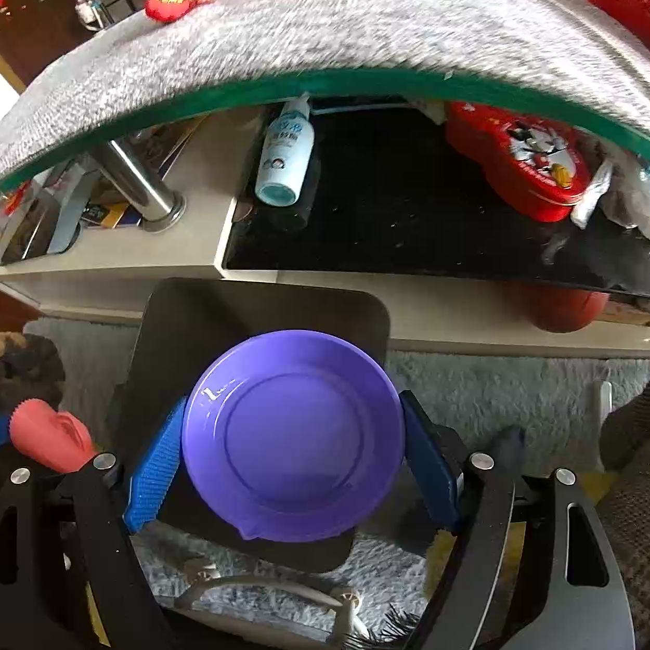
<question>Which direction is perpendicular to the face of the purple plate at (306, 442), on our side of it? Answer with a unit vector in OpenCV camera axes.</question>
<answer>(0.04, -0.43, -0.90)</answer>
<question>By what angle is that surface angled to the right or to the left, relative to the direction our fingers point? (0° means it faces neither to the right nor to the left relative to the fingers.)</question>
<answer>5° left</answer>
